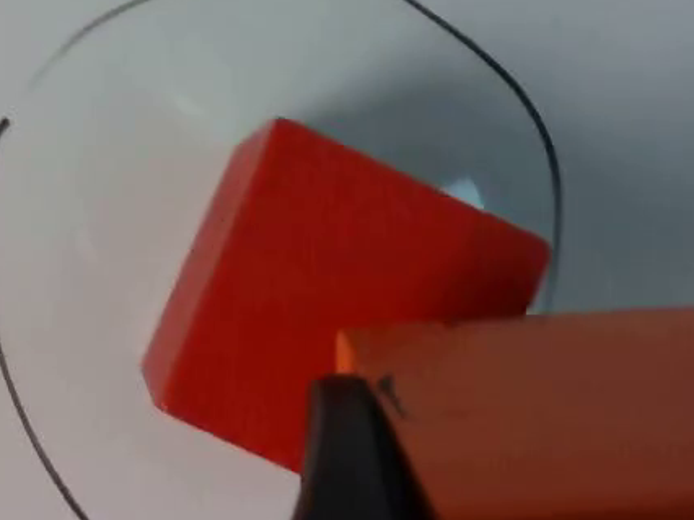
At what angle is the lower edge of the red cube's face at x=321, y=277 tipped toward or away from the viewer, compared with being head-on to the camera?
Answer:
1 degree away from the viewer
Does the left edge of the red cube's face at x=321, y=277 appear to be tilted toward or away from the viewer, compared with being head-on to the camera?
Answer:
toward the viewer
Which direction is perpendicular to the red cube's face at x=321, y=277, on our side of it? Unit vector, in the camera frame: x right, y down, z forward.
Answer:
x=0.22, y=-0.01, z=-0.98
